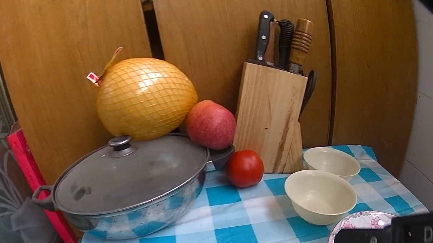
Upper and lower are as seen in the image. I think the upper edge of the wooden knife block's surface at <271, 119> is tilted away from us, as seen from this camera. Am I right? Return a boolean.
False
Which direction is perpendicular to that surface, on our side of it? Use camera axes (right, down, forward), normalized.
x=-0.06, y=0.28, z=-0.96
